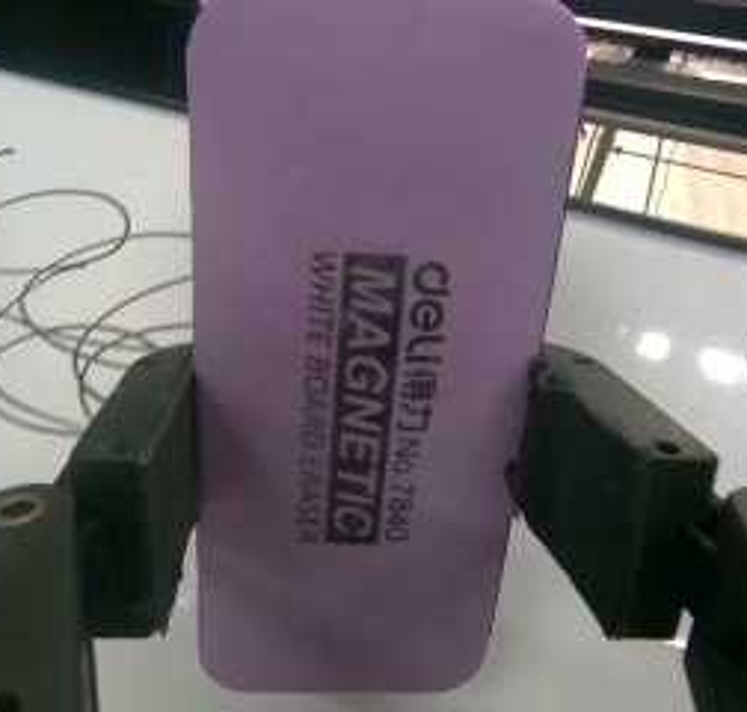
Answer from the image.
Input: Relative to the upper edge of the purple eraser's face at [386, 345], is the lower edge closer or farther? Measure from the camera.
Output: farther
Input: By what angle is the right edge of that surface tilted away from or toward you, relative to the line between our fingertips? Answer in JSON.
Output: {"direction": "toward", "degrees": 2}
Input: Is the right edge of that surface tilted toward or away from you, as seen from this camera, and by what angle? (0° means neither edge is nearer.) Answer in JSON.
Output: {"direction": "away", "degrees": 6}
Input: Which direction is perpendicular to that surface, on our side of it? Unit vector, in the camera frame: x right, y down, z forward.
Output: [0.07, 0.25, -0.97]
